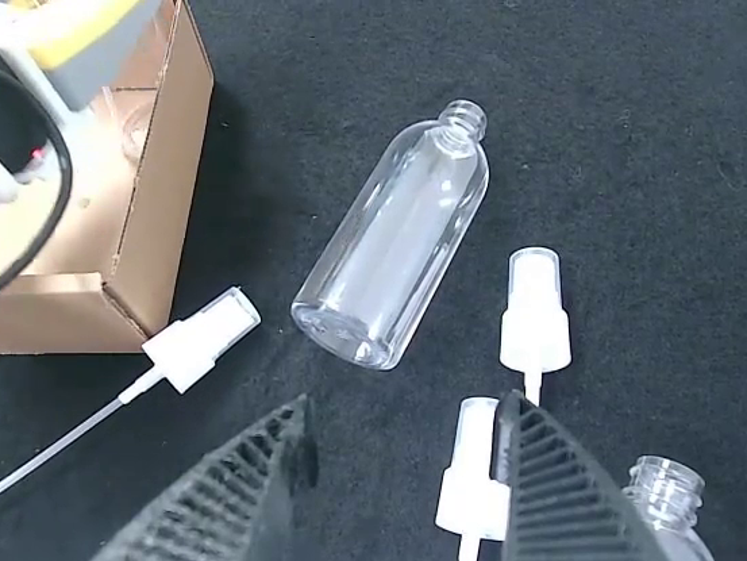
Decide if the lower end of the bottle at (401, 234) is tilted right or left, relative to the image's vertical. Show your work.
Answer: Ends: lower (332, 353); upper (475, 104)
Result: left
